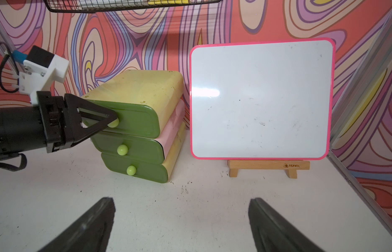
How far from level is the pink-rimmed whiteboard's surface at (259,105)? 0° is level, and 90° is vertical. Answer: 60°
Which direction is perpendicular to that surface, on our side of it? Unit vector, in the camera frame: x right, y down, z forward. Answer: (0.01, 0.09, -1.00)
